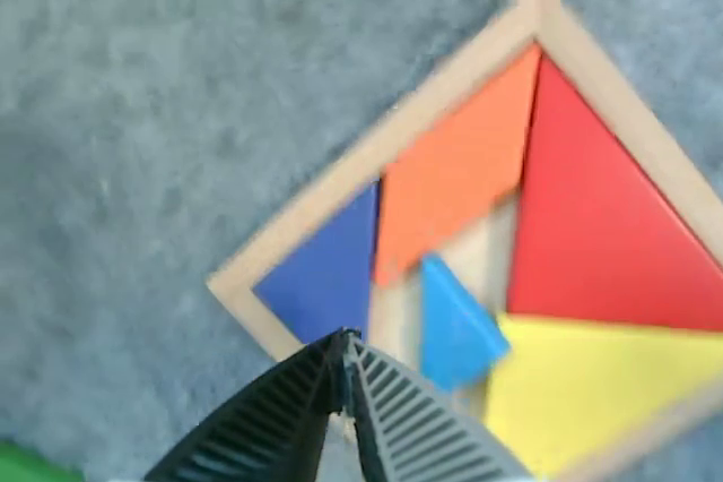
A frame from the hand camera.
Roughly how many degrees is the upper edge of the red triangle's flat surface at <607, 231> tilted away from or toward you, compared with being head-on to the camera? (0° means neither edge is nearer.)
9 deg toward
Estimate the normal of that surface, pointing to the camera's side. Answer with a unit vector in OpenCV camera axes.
[-0.12, 0.16, -0.98]
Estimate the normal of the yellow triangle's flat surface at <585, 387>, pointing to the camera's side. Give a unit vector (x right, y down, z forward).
[-0.13, 0.20, -0.97]
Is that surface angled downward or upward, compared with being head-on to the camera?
down
